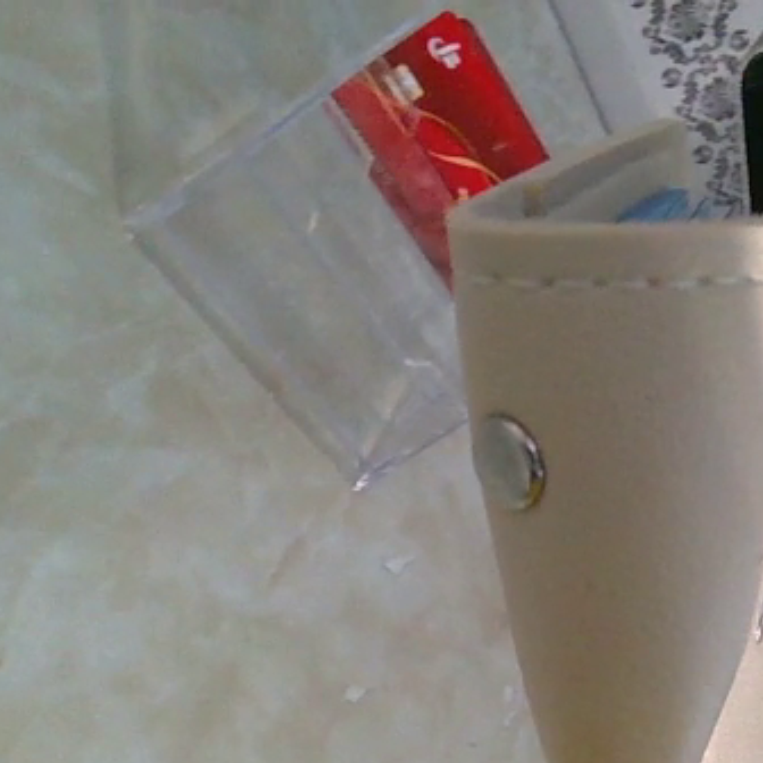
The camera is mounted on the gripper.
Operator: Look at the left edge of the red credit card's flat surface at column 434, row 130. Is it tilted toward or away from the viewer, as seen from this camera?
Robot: toward
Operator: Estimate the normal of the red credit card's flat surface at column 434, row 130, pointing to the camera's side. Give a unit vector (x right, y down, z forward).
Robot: x=0.23, y=0.21, z=-0.95
